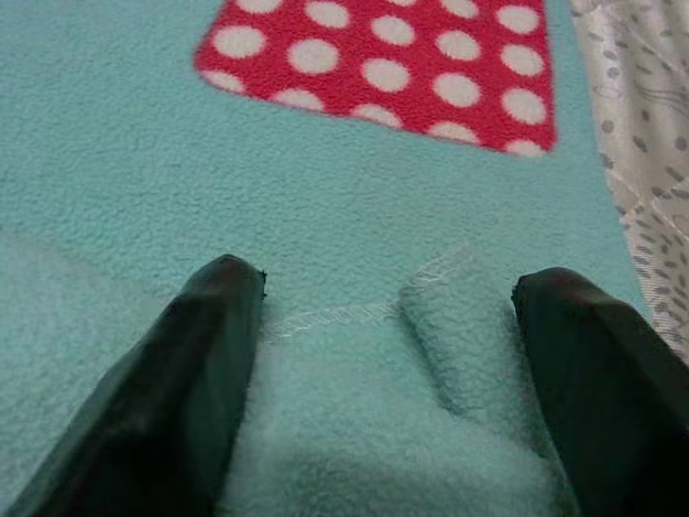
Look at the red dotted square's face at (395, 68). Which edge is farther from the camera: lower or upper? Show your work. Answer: Normal (right, down, forward): (0.17, -0.51, -0.84)
Result: upper
